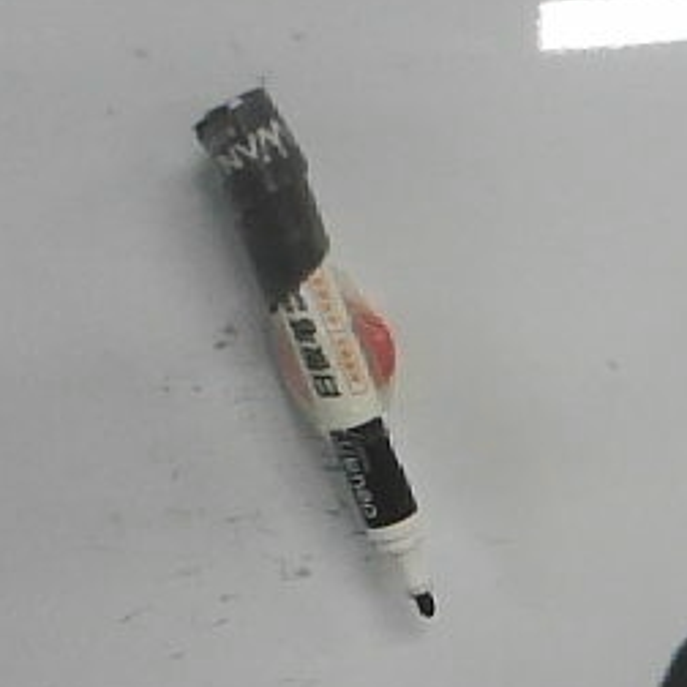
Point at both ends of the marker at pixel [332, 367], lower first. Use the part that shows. [426, 616] and [230, 96]
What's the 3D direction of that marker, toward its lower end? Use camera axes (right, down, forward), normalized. x=0.32, y=0.92, z=0.22
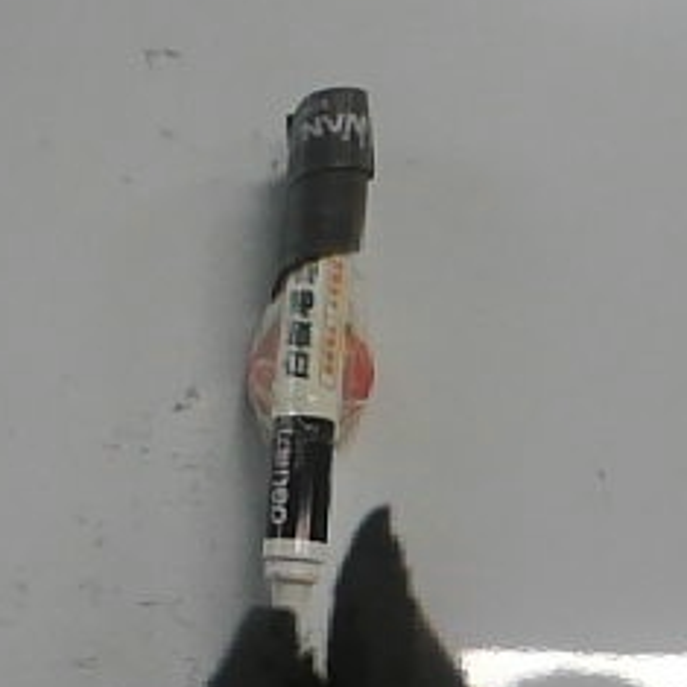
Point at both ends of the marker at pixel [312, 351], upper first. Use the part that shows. [338, 87] and [286, 614]
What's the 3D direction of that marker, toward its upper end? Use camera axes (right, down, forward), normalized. x=0.09, y=-0.97, z=0.22
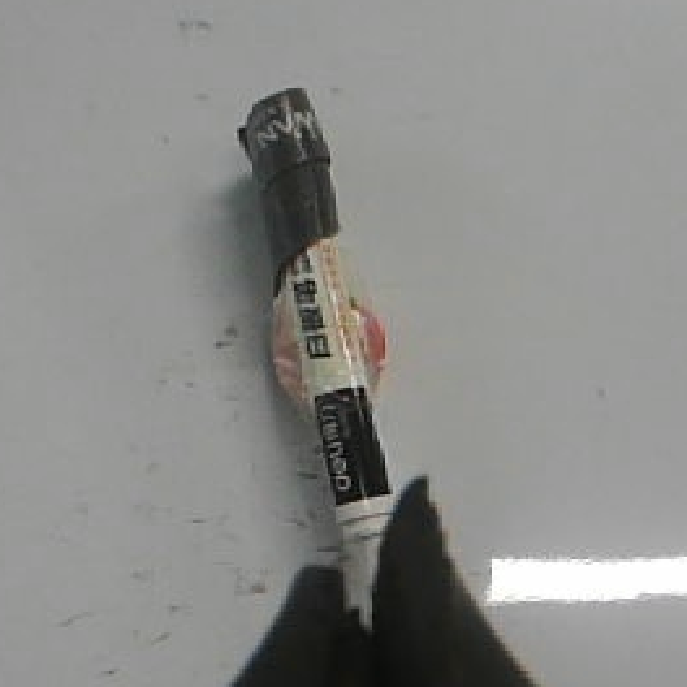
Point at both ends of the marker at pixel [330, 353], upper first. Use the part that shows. [275, 92] and [384, 611]
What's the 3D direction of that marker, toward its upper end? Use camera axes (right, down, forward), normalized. x=-0.20, y=-0.96, z=0.18
